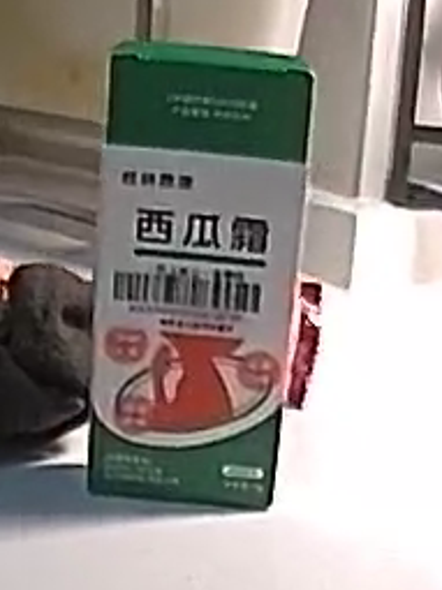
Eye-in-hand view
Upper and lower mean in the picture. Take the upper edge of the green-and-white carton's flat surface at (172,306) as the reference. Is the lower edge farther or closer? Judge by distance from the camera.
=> Farther.
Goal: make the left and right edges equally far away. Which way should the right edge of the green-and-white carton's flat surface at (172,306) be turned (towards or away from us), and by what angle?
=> Turn it away from us by 1°.
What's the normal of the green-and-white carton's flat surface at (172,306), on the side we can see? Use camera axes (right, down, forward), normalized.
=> (0.01, 0.20, -0.98)
